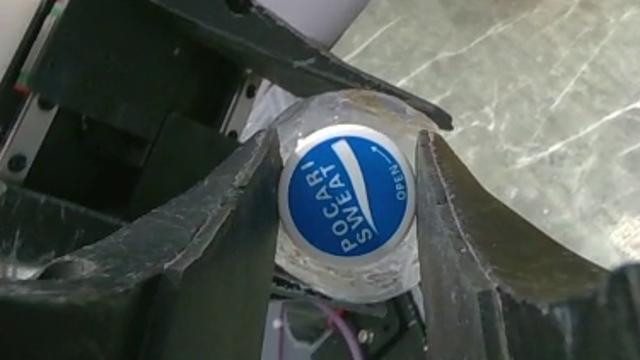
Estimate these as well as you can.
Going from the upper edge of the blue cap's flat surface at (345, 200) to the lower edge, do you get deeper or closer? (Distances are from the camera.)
deeper
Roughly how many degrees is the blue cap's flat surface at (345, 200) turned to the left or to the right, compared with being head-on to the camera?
2° right
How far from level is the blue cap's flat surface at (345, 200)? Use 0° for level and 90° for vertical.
57°
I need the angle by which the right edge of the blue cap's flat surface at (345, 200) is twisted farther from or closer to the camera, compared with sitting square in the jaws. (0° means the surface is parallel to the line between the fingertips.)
5° farther
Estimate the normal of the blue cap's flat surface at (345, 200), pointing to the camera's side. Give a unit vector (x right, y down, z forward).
(-0.01, 0.14, -0.99)
